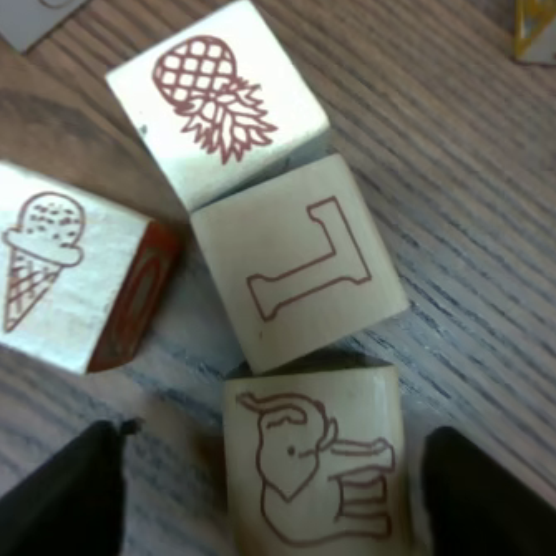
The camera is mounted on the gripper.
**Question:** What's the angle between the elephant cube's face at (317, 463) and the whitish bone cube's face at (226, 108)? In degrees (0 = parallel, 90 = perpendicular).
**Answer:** 1 degree.

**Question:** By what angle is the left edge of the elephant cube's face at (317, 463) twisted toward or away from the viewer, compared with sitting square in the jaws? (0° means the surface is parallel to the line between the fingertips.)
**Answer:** 1 degree toward.

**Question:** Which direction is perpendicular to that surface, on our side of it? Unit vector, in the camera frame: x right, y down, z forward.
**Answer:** [0.00, -0.09, -1.00]

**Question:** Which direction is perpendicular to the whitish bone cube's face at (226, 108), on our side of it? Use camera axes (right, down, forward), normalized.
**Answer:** [0.01, -0.08, -1.00]

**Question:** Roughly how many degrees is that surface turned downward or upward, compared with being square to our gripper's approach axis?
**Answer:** 32 degrees up.

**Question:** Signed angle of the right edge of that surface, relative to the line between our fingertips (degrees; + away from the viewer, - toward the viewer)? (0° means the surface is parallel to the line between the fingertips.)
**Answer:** 2

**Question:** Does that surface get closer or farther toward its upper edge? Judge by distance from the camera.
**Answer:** Farther.

